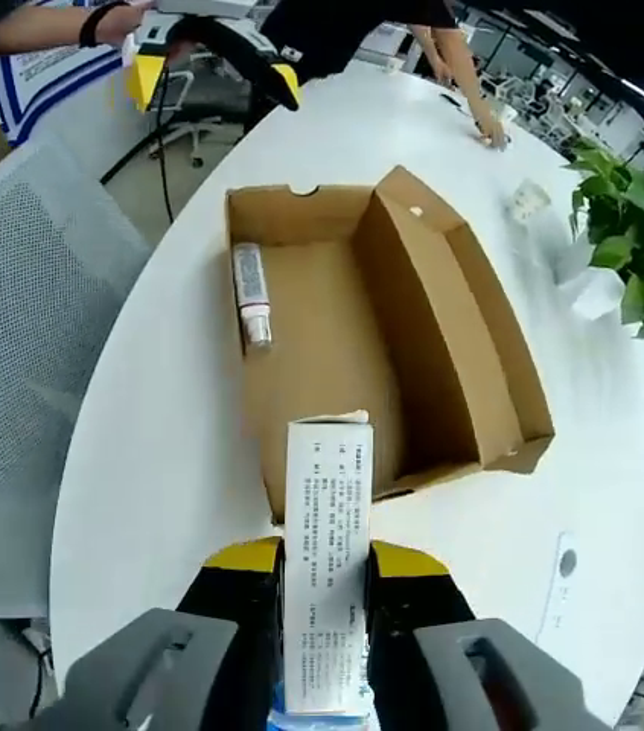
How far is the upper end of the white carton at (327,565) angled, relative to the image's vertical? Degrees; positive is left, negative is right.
-2

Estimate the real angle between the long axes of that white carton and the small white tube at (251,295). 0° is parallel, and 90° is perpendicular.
16°

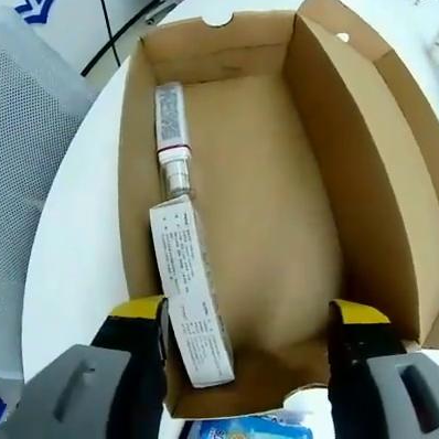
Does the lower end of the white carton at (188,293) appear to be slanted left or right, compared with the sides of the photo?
Right

